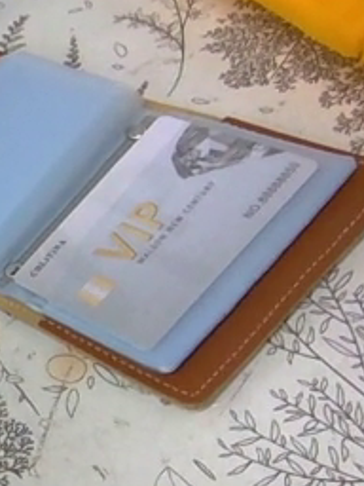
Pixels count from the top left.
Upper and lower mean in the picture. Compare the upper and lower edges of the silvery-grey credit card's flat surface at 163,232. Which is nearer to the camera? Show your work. Normal (right, down, forward): x=-0.06, y=-0.54, z=-0.84
Result: the lower edge
